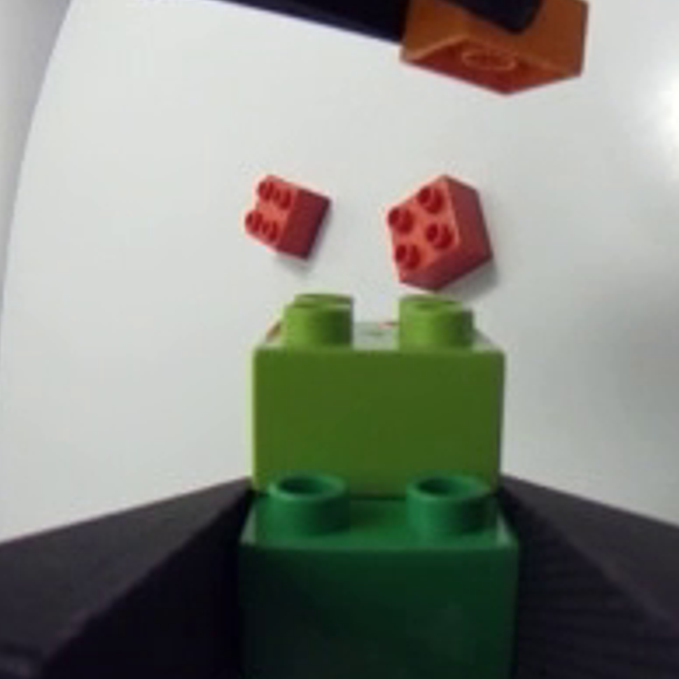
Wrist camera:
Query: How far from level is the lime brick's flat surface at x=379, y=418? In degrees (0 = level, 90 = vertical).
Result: 48°.
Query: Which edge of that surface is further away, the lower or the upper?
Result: Lower.
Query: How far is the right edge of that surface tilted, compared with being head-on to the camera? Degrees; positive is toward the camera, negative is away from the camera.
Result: 2
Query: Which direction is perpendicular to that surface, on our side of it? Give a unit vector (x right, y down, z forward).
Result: x=-0.08, y=0.12, z=-0.99
